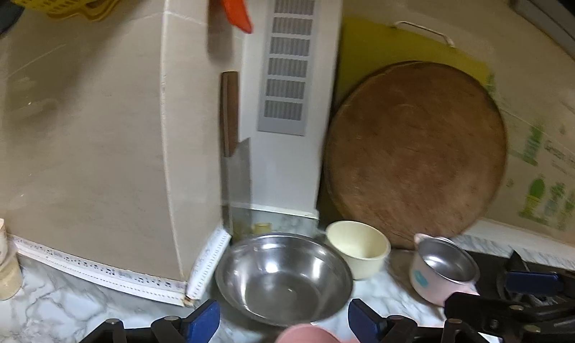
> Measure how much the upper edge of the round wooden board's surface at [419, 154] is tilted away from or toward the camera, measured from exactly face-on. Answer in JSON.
{"direction": "toward", "degrees": 21}
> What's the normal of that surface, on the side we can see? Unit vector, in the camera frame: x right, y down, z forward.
[-0.05, 0.39, -0.92]
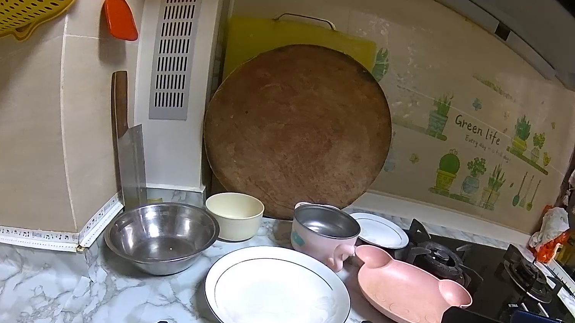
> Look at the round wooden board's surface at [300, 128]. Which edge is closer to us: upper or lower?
The upper edge
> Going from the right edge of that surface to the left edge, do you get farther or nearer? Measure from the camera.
Nearer
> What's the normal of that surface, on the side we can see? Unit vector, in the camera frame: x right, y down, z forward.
[0.13, 0.34, -0.93]
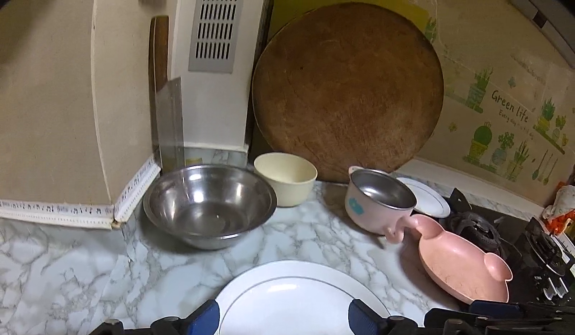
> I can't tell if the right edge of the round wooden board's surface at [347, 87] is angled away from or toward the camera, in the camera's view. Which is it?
Away
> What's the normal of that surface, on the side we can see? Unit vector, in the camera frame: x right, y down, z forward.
[0.09, 0.51, -0.86]
